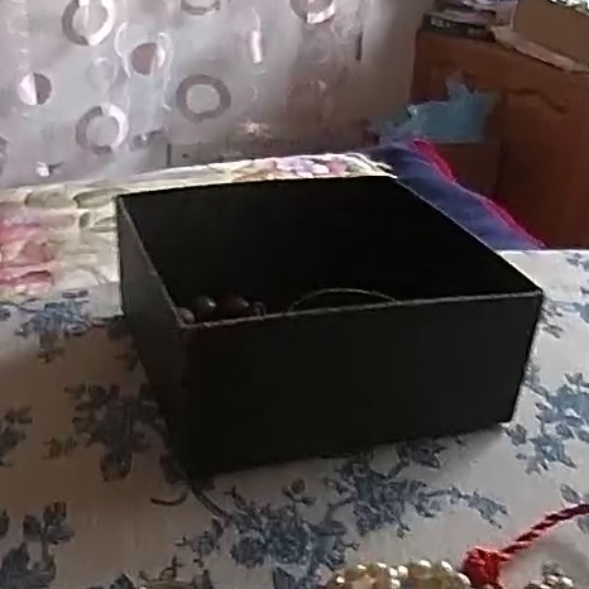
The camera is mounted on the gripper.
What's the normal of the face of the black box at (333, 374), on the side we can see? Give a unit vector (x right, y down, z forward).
(0.34, 0.44, -0.83)

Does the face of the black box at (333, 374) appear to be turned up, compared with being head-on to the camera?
no

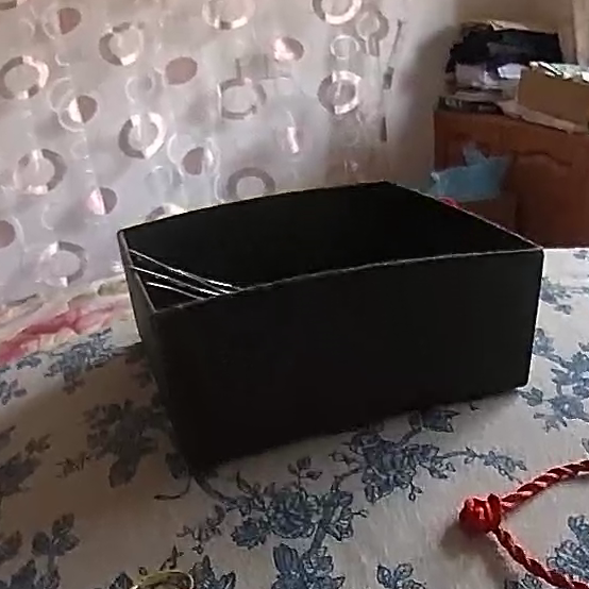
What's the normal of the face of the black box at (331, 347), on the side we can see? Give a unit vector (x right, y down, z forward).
(0.31, 0.32, -0.89)

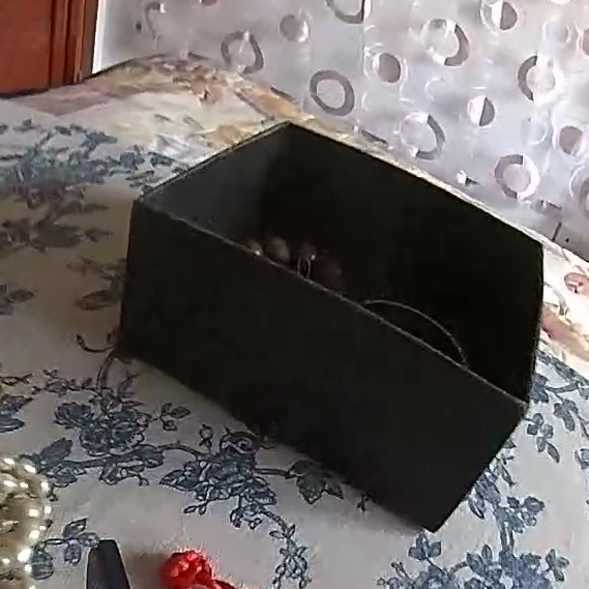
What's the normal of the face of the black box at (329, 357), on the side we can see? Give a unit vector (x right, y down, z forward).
(-0.38, 0.41, -0.83)

